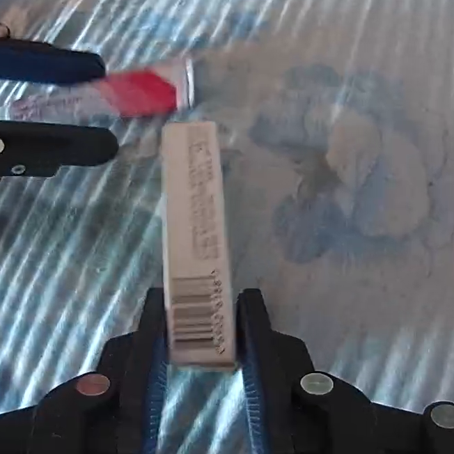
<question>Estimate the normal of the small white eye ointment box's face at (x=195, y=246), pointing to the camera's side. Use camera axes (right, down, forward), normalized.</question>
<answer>(-0.06, -0.41, -0.91)</answer>
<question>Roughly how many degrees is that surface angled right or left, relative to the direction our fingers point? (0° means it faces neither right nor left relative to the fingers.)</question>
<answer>Left by 9 degrees</answer>
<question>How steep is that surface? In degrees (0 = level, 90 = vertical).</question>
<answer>8 degrees</answer>
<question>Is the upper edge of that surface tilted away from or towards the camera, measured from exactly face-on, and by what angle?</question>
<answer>Away by 22 degrees</answer>
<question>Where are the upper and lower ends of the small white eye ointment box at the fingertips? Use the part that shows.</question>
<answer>(x=189, y=120) and (x=205, y=372)</answer>
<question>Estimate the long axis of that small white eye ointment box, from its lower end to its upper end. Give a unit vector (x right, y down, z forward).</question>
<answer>(-0.09, -0.91, 0.41)</answer>
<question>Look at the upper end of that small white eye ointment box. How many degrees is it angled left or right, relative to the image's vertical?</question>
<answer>Left by 4 degrees</answer>
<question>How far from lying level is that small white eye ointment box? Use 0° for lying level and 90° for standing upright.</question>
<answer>3 degrees</answer>
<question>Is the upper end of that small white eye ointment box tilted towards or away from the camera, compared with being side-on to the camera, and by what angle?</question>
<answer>Away by 24 degrees</answer>
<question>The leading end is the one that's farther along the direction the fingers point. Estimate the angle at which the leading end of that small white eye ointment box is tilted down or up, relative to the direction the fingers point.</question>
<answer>Up by 45 degrees</answer>
